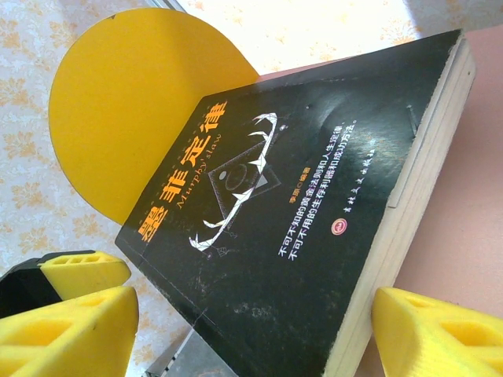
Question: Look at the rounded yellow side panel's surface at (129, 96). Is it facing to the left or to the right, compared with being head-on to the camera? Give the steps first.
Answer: Normal (right, down, forward): x=0.55, y=0.18, z=-0.82
Result: Right

